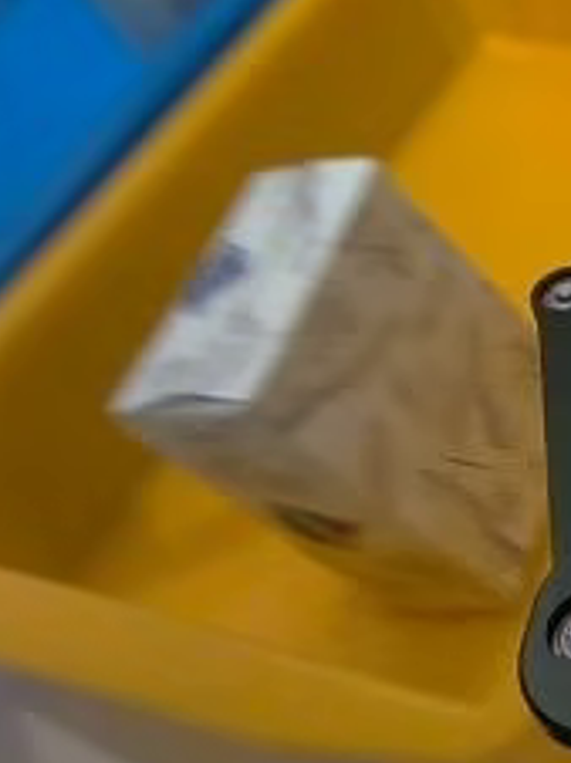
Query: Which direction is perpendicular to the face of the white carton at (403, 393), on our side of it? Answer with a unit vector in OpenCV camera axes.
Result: (0.72, 0.00, -0.70)
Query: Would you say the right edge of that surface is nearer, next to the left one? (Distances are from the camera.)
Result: No
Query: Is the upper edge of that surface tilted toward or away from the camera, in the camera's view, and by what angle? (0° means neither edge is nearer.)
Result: 0 degrees
